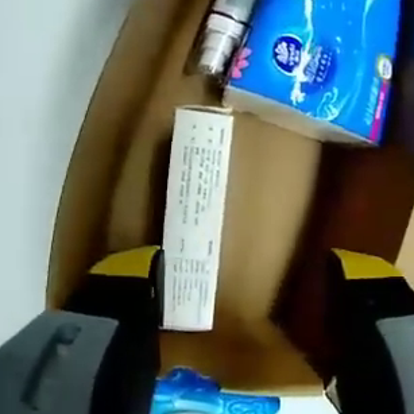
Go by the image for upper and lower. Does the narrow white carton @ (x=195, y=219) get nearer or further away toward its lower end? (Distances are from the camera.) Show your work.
Ends: lower (x=188, y=331); upper (x=205, y=107)
Axis, upper to lower (right, down, forward): (-0.09, 0.98, 0.16)
Result: Further away
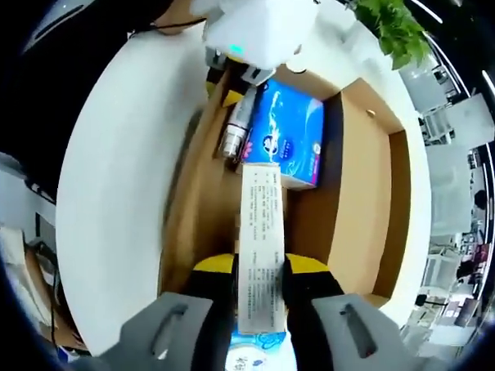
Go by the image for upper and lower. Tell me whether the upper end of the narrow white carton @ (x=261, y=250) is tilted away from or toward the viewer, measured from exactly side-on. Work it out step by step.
Ends: upper (x=262, y=164); lower (x=259, y=333)
Axis, lower to upper (right, down, forward): (0.05, -0.85, 0.52)
Result: Away
